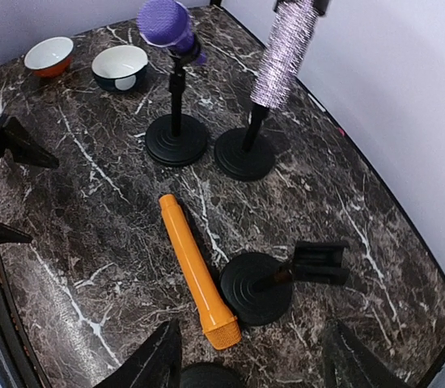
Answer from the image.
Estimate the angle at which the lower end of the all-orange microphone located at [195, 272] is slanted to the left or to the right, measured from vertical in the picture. to the right by 22°
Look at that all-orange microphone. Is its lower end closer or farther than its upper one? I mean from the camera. closer
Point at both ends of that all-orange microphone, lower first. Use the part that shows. [229, 347] and [166, 194]
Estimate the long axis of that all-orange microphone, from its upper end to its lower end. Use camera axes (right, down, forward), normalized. (0.38, 0.81, -0.44)
